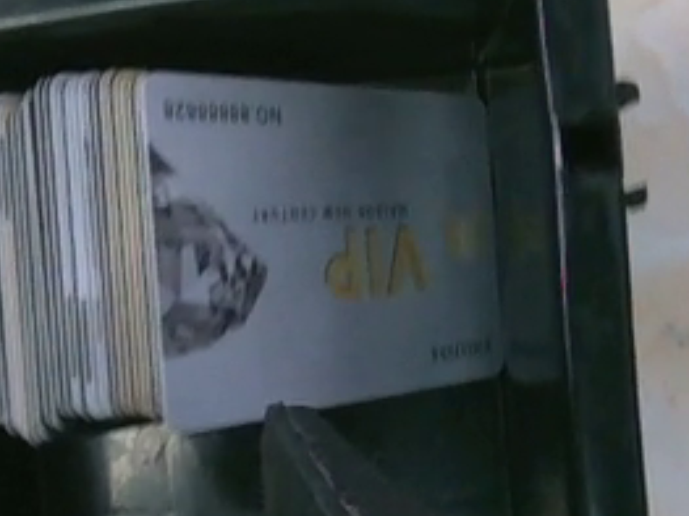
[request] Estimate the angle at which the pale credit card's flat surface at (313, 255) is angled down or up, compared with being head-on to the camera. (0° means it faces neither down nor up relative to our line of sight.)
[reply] up by 5 degrees
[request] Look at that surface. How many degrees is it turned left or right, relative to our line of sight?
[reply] right by 45 degrees
